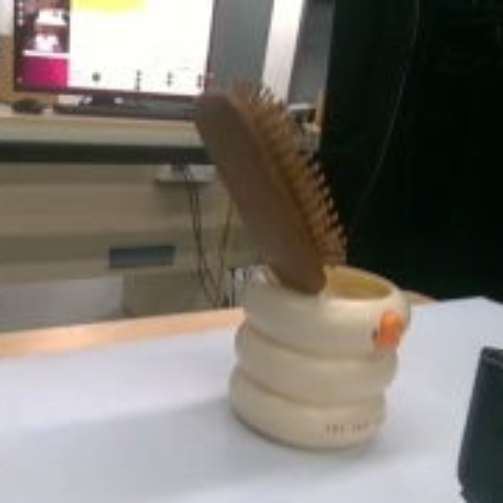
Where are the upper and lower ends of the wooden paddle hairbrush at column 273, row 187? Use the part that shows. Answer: column 224, row 81 and column 320, row 290
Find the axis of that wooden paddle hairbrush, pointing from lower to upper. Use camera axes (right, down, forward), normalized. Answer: [-0.42, -0.85, -0.32]
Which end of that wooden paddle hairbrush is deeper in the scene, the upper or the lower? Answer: The lower end
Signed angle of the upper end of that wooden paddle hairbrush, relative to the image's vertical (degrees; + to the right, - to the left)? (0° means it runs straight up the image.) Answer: -25
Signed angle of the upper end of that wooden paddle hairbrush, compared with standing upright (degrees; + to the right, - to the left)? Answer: -32
